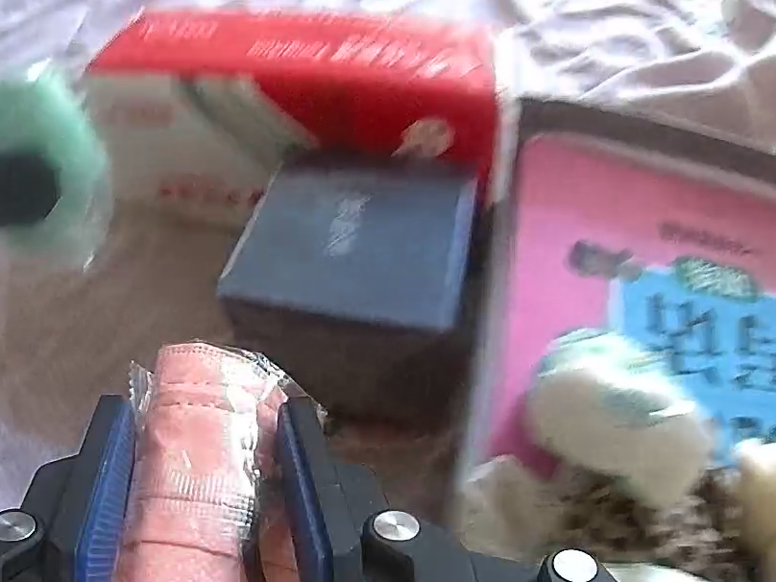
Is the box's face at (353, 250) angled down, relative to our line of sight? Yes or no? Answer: no
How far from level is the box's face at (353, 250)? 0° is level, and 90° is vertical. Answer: 5°
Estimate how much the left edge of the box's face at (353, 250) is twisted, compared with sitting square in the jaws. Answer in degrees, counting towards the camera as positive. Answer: -16
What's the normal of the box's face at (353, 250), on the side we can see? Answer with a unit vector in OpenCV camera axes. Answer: (-0.04, -0.60, -0.80)
